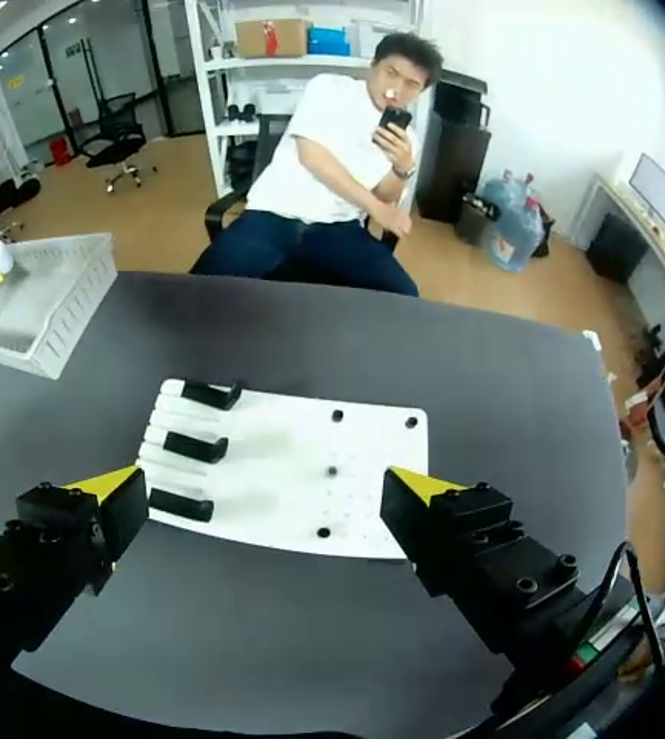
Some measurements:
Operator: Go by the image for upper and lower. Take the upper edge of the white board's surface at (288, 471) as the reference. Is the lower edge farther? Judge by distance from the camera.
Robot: No.
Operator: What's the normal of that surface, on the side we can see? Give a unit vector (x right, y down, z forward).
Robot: [0.10, -0.53, -0.84]
